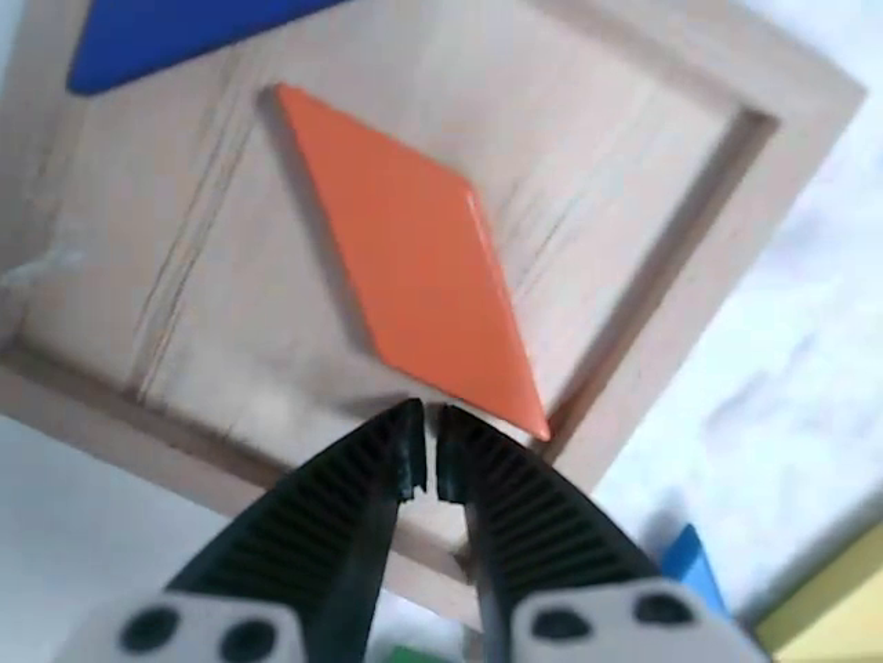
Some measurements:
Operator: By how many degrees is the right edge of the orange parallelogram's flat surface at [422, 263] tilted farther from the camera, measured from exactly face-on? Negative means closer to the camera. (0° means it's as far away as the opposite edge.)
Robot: -3
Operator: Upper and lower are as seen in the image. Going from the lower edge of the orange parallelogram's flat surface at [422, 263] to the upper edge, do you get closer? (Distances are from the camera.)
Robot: Yep.
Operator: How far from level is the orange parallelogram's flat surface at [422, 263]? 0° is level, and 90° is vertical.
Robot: 1 degree.
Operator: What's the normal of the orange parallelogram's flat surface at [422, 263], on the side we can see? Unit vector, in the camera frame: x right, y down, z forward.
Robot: x=-0.02, y=0.33, z=-0.94
